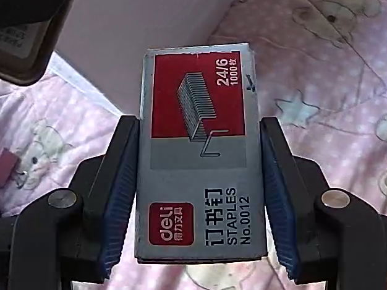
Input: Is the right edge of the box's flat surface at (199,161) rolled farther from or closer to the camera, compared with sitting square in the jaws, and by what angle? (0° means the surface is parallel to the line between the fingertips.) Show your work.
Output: Normal (right, down, forward): (-0.10, -0.27, -0.96)
Line between the fingertips: (1.00, 0.00, -0.01)
Result: 6 degrees closer
